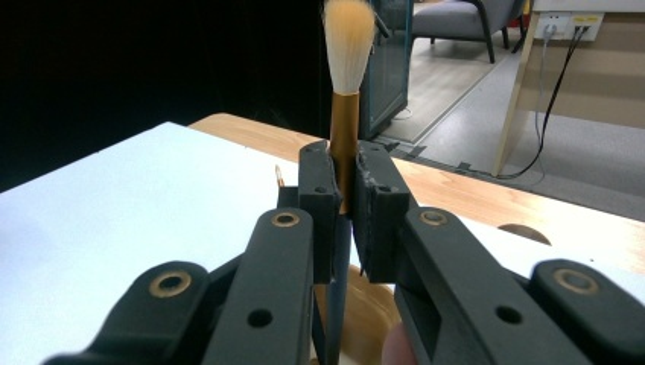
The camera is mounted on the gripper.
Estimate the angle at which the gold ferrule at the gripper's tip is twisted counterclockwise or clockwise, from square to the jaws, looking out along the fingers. 2° counterclockwise
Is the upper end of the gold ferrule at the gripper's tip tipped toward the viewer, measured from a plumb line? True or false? false
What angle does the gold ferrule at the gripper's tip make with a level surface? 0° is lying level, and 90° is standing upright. 72°
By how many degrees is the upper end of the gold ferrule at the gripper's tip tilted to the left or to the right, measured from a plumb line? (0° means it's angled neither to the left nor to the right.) 2° to the right
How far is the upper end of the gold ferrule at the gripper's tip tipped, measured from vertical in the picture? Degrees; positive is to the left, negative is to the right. 0
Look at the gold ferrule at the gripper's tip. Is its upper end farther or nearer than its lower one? nearer
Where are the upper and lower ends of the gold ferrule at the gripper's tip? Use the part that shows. <344, 93> and <345, 213>
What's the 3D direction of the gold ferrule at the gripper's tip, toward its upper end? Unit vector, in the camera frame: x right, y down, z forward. [-0.02, -0.96, -0.28]
